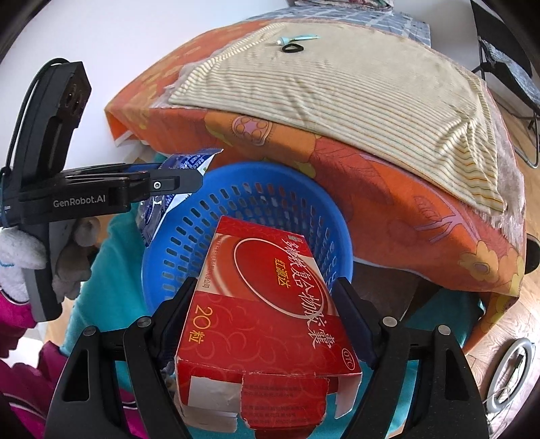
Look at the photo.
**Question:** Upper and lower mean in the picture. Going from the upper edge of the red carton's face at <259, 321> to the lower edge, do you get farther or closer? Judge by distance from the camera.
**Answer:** Closer

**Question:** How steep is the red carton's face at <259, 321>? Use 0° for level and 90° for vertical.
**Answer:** 52°

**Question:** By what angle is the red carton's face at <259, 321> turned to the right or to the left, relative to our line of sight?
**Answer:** To the right by 18°

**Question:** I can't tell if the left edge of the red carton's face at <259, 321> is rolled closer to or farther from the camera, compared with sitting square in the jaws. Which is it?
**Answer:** Closer to the camera

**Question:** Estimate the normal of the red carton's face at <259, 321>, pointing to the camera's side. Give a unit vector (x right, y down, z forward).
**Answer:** [0.27, -0.89, -0.37]

